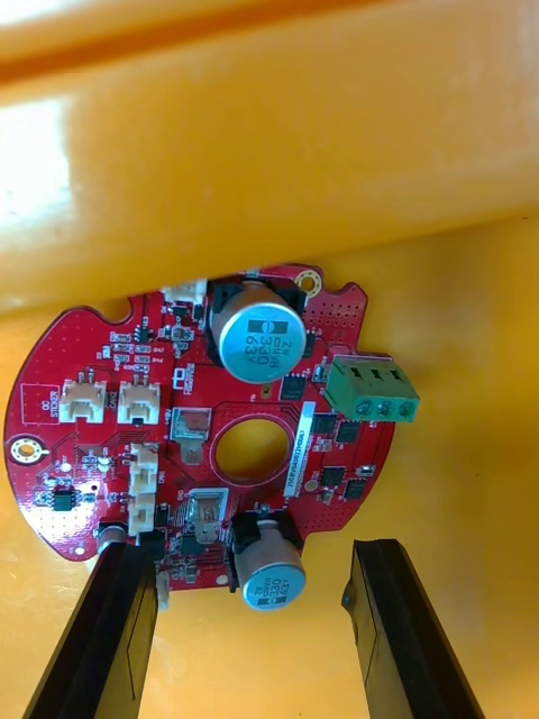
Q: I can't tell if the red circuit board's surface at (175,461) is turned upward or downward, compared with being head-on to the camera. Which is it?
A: down
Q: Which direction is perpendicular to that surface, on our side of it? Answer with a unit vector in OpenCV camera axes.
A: x=0.24, y=0.41, z=-0.88
